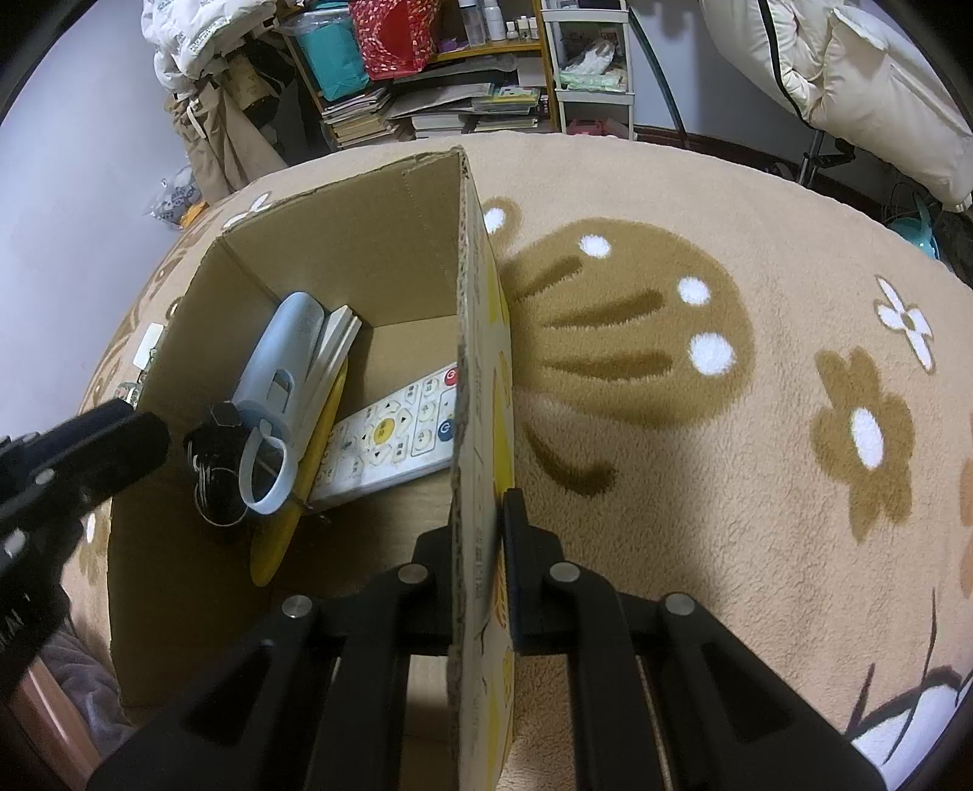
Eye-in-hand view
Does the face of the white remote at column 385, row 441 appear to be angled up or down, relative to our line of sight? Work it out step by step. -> Normal (right, down, forward): (-0.55, -0.50, -0.67)
Result: up
